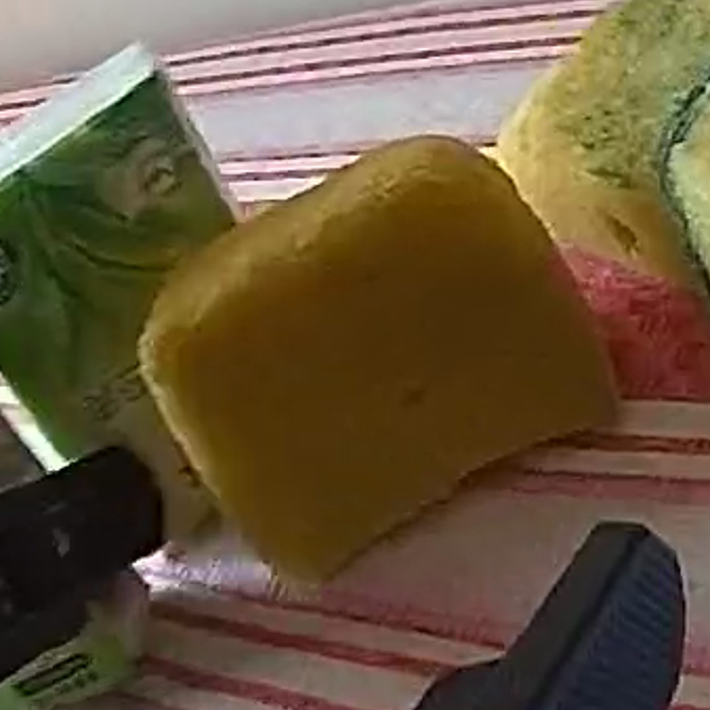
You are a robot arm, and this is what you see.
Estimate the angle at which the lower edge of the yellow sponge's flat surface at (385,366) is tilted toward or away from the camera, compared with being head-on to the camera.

away from the camera by 23°

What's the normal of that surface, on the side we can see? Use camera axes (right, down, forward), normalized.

x=0.01, y=0.38, z=-0.93

